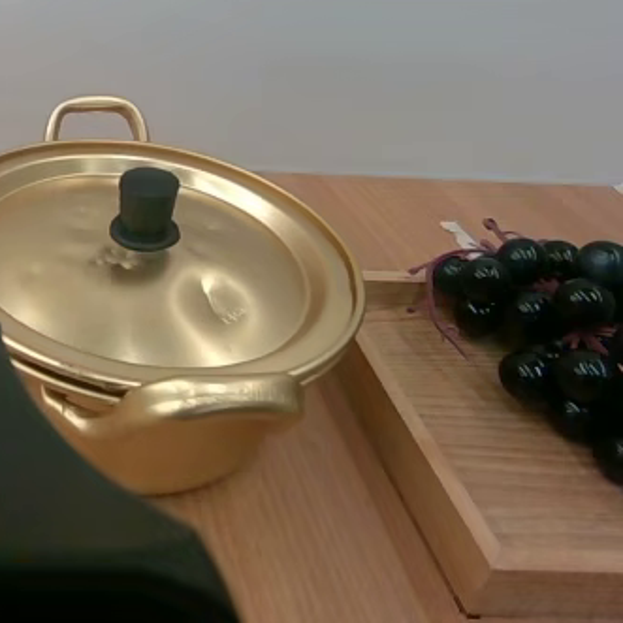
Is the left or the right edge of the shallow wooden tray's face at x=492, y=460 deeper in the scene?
the right edge
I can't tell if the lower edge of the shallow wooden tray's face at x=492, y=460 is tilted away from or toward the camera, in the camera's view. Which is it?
toward the camera
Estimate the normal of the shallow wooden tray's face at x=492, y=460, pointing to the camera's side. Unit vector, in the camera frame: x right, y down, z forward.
x=0.27, y=-0.78, z=-0.57
